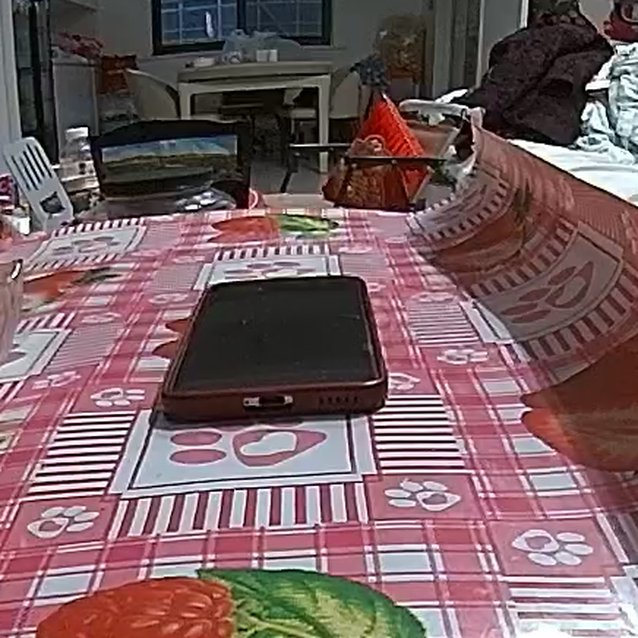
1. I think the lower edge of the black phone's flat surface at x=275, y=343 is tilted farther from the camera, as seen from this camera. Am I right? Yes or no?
no
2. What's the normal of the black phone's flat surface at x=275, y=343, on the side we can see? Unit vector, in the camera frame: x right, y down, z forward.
(-0.02, -0.96, -0.28)
